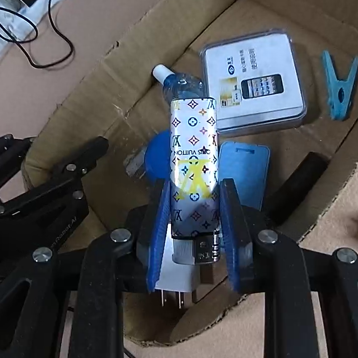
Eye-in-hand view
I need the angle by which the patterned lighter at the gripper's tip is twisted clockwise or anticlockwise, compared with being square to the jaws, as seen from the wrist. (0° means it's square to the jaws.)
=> 1 deg anticlockwise.
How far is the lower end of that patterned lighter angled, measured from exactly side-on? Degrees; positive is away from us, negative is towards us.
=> -1
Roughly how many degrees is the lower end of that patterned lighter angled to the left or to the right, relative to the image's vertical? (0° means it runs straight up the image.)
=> 0 deg.
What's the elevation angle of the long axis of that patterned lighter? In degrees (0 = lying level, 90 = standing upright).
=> 6 deg.
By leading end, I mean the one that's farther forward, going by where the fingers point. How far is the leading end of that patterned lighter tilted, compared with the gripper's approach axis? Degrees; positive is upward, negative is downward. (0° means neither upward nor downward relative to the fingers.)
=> 61
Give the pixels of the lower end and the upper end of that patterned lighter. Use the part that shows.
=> [195, 264] and [193, 97]
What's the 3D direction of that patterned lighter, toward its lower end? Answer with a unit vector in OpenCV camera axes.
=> [0.00, 1.00, -0.02]
